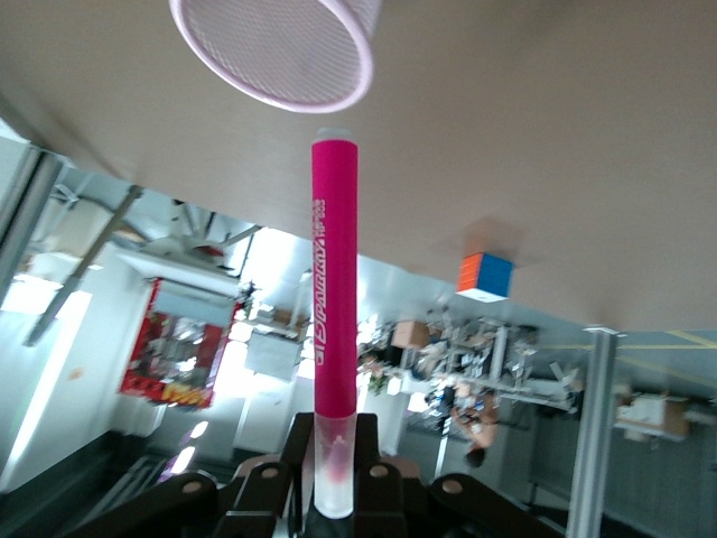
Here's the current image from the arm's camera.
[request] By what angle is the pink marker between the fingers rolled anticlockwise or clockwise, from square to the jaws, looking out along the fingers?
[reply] Clockwise by 2 degrees.
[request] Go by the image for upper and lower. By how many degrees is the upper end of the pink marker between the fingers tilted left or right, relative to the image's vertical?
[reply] 0 degrees.
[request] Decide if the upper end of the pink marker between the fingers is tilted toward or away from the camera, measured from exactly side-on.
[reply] Toward.
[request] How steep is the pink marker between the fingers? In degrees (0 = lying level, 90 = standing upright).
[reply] 63 degrees.
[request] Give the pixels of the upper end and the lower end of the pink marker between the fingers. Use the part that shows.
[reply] <336, 129> and <334, 518>
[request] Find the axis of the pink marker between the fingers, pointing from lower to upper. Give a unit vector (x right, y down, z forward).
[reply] [0.02, -0.98, -0.17]
